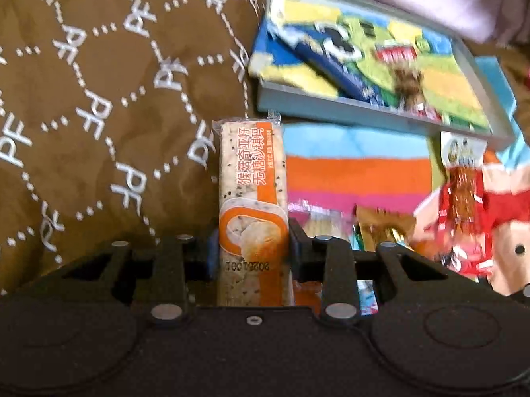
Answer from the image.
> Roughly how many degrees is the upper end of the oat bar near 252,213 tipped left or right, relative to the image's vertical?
Left by 1 degree
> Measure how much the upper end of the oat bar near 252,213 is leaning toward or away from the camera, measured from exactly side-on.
Away from the camera by 18 degrees
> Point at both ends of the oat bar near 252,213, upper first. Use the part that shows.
250,119 and 254,307
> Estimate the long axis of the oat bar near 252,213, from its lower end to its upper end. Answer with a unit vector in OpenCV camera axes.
(-0.04, -0.94, 0.33)
